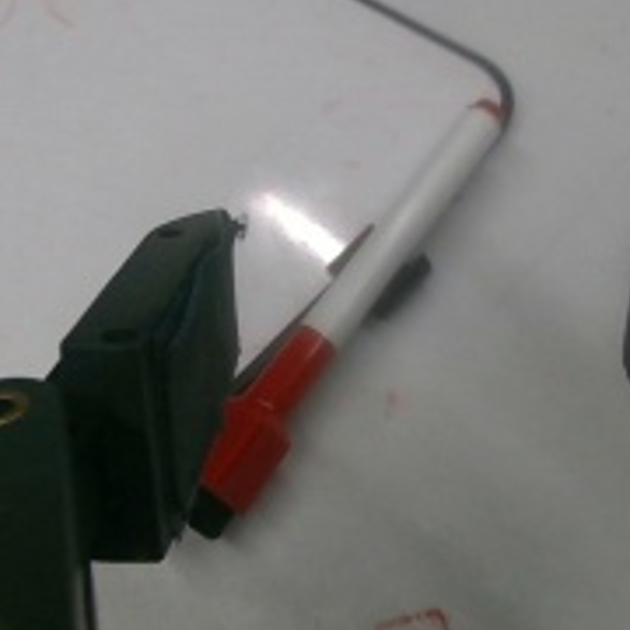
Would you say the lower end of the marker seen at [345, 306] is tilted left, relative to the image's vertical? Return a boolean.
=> True
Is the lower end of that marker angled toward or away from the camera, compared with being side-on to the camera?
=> Toward the camera.
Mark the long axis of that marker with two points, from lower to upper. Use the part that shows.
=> [185, 521] and [497, 101]
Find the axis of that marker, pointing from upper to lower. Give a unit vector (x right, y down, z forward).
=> [-0.56, 0.74, -0.37]
